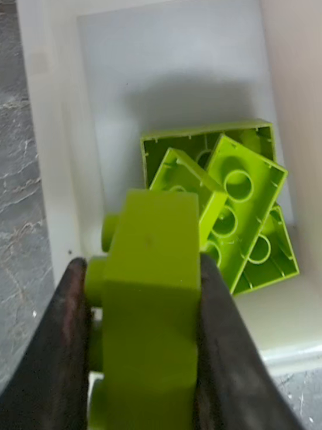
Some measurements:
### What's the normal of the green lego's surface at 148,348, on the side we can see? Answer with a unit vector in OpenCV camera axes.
[-0.01, 0.39, -0.92]

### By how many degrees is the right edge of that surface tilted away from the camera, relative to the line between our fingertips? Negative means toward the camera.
-3

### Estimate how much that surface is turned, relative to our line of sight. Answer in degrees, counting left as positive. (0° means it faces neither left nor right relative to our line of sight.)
3

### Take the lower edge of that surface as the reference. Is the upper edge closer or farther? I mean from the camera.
Closer.

